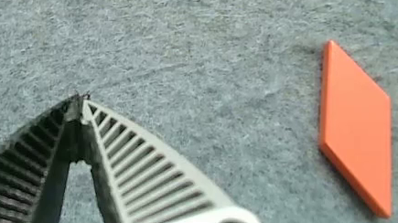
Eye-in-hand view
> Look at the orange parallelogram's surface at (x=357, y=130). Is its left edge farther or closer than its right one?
closer
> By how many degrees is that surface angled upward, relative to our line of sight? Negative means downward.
14
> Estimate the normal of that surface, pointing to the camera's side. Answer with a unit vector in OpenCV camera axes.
[0.08, -0.25, -0.96]
